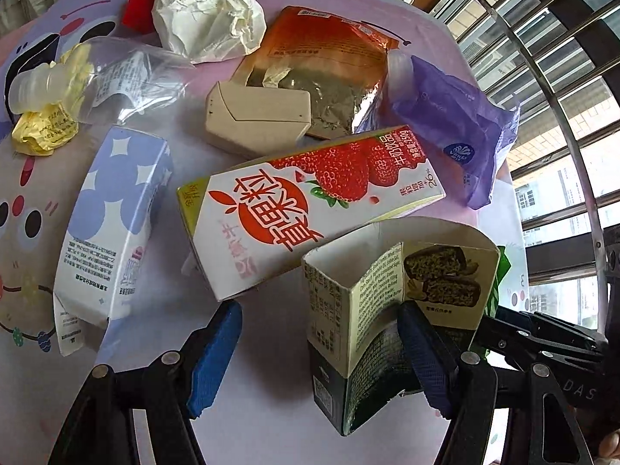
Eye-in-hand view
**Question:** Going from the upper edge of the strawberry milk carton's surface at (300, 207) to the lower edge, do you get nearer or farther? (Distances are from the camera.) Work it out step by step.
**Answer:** Normal (right, down, forward): (0.25, -0.25, -0.94)
Result: nearer

